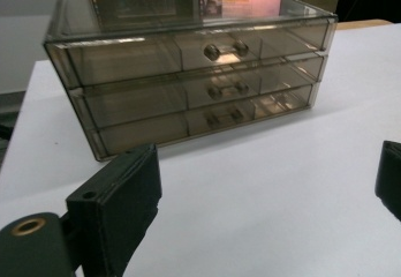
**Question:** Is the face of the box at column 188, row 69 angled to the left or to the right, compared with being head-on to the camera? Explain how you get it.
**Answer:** Normal (right, down, forward): x=0.33, y=0.53, z=-0.78
Result: Right.

